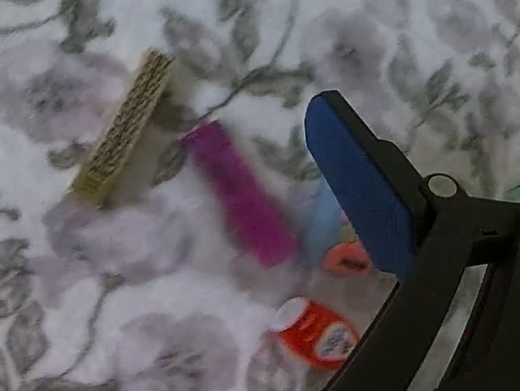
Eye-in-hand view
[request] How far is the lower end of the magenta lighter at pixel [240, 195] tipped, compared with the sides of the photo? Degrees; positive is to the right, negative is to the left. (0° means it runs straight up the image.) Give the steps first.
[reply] Ends: lower [281, 263]; upper [199, 126]
Result: 31
